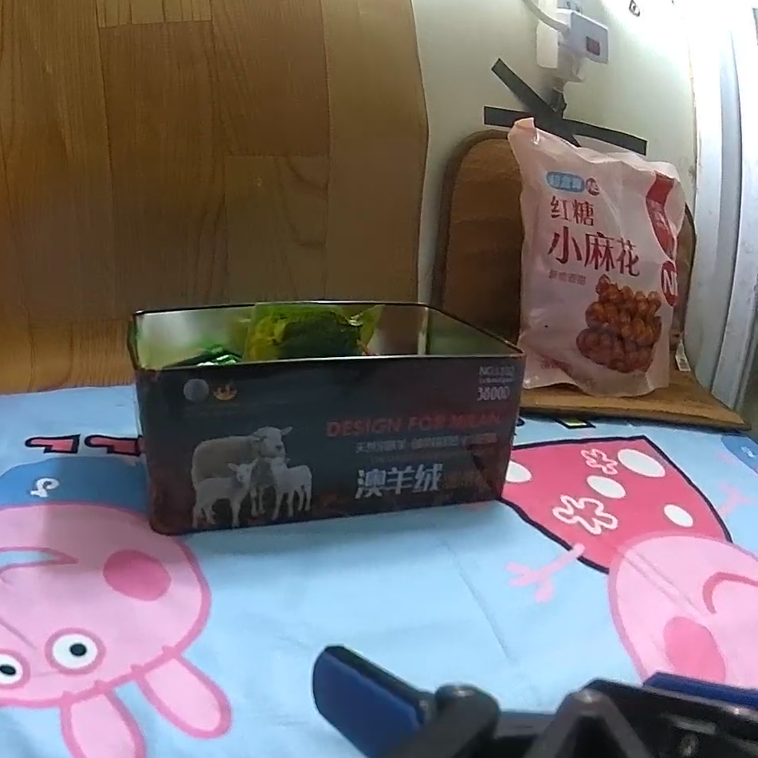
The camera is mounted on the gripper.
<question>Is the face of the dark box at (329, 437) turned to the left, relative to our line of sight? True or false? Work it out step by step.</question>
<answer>Normal (right, down, forward): (0.40, 0.32, -0.86)
Result: false</answer>
